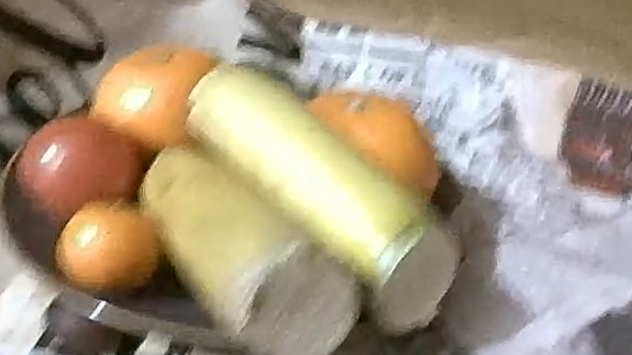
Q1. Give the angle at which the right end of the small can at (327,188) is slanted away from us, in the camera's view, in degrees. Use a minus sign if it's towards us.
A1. -34

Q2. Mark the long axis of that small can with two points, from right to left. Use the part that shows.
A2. (446,305) and (199,81)

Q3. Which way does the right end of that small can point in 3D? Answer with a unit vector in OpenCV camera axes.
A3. x=0.63, y=0.55, z=-0.55

